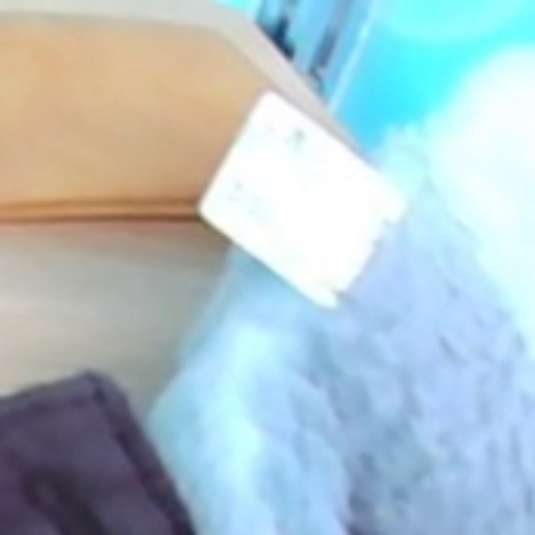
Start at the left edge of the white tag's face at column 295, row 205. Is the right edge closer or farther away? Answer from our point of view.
farther away
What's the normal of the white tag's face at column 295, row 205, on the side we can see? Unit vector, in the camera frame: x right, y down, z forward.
[0.24, 0.28, -0.93]
